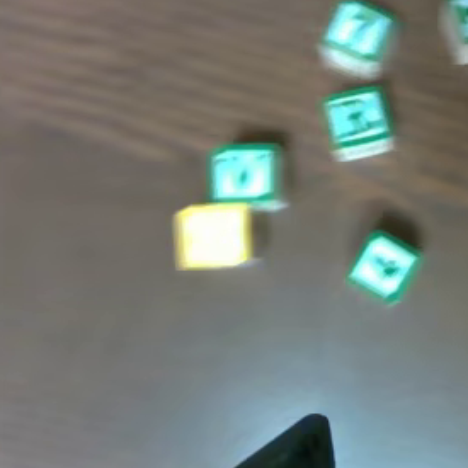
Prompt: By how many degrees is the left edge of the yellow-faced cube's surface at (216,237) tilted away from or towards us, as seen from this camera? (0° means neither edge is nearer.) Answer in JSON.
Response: {"direction": "away", "degrees": 17}

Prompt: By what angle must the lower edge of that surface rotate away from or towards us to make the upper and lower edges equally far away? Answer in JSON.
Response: {"turn": "away", "degrees": 2}

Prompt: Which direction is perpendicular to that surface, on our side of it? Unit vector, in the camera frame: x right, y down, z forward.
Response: x=-0.27, y=-0.04, z=-0.96

